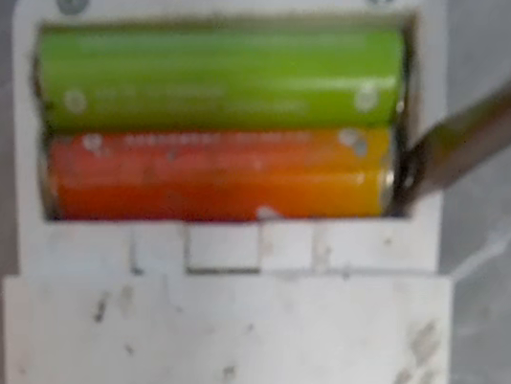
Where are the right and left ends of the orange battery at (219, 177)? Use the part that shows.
(394, 176) and (43, 178)
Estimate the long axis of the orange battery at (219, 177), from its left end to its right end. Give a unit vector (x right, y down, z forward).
x=1.00, y=0.01, z=-0.05
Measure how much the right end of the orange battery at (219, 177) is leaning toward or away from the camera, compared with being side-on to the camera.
6 deg toward.
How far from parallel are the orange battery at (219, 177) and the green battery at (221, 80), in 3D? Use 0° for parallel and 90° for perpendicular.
2 deg.
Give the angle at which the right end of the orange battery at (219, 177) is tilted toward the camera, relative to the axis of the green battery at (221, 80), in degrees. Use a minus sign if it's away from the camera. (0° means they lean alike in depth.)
0
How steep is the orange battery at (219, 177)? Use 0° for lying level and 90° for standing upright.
13 deg.
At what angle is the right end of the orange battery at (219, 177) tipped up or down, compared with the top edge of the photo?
0 deg.
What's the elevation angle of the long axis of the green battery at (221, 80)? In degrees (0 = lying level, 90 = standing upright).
13 deg.
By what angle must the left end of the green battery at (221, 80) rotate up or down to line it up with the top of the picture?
Turn it 1 deg down.
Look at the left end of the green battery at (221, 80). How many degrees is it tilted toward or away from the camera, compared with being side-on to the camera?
7 deg away.
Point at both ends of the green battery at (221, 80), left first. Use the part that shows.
(36, 76) and (404, 83)
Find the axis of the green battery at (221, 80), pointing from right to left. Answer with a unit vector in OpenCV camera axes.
x=-1.00, y=-0.04, z=0.06
